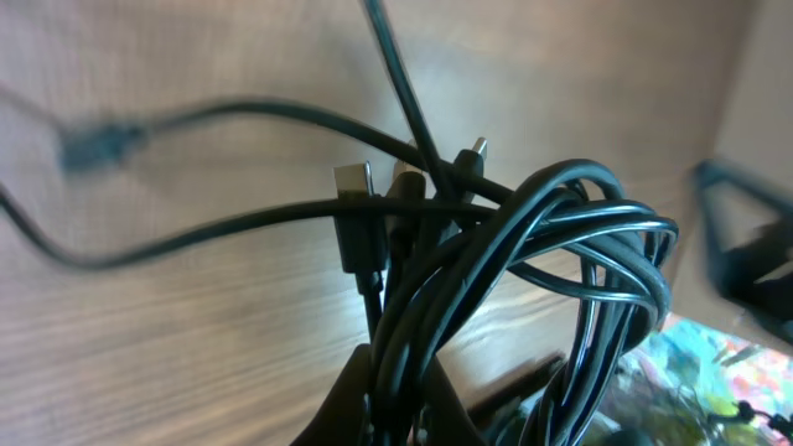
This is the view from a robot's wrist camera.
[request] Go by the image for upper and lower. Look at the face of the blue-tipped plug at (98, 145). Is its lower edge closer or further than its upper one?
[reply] Further.
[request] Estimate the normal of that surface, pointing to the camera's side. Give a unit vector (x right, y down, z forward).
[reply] (0.60, 0.29, -0.74)
